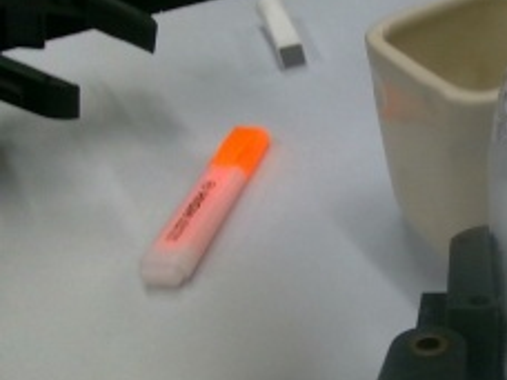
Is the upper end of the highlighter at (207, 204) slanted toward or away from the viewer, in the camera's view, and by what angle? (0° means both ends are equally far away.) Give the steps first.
Ends: upper (258, 127); lower (152, 286)
Axis, lower to upper (right, down, forward): (0.38, -0.69, 0.62)
Result: 36 deg away from the viewer
